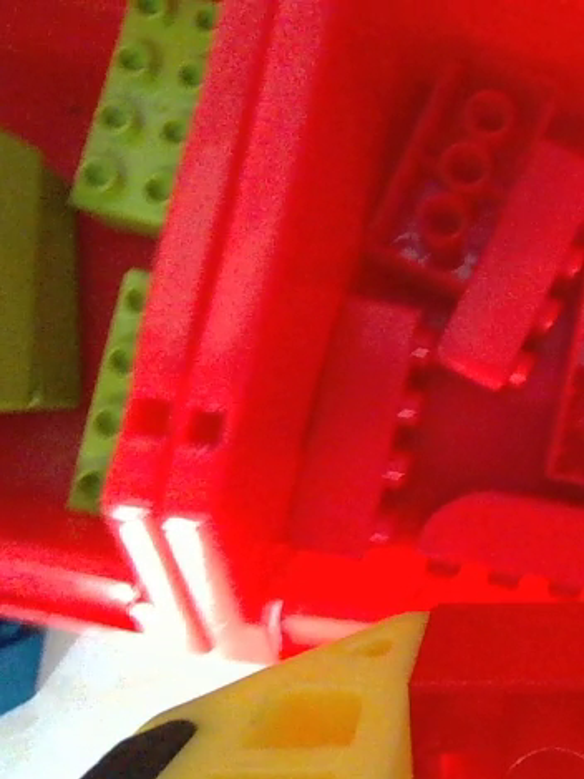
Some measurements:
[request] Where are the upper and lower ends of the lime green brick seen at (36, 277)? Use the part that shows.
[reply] (29, 137) and (42, 409)
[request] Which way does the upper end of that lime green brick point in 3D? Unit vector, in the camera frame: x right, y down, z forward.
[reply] (0.01, -0.99, -0.14)
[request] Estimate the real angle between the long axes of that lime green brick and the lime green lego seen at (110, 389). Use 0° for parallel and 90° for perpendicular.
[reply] 14 degrees.
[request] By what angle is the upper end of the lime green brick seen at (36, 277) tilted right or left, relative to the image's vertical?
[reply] Left by 3 degrees.
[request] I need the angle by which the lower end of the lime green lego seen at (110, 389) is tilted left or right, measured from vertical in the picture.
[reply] Left by 14 degrees.
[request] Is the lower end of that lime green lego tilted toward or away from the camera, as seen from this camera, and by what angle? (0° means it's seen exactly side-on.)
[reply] Away by 3 degrees.
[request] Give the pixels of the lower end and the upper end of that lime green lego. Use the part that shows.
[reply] (81, 512) and (139, 271)
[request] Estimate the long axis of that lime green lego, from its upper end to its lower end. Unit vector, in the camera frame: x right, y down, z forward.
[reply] (-0.21, 0.98, 0.00)
